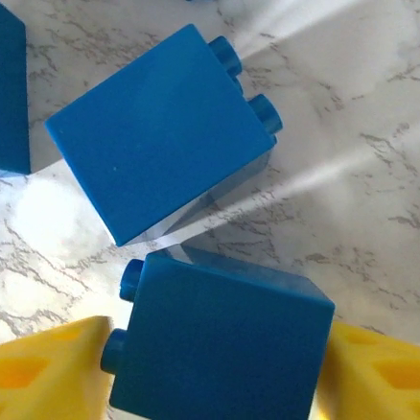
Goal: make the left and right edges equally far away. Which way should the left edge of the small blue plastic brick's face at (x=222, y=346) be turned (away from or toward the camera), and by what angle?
0°
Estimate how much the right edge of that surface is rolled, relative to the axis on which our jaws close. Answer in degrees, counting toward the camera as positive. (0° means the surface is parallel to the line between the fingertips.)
1
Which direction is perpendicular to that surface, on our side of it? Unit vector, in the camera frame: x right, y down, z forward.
x=-0.04, y=-0.04, z=-1.00
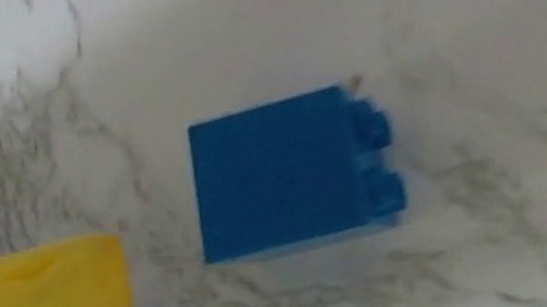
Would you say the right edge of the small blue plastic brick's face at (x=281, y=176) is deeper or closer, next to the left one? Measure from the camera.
Closer
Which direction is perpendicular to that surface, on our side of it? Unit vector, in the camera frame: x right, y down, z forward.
x=-0.34, y=-0.14, z=-0.93
